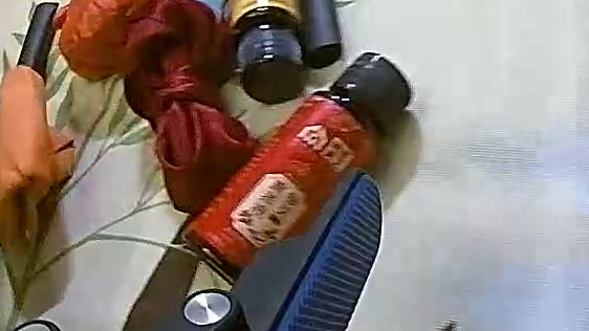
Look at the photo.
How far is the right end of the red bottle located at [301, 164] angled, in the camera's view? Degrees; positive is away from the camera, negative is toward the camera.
19
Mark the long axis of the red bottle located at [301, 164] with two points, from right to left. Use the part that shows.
[399, 70] and [206, 259]
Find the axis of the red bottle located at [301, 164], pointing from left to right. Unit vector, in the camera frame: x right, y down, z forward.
x=0.69, y=-0.66, z=0.30
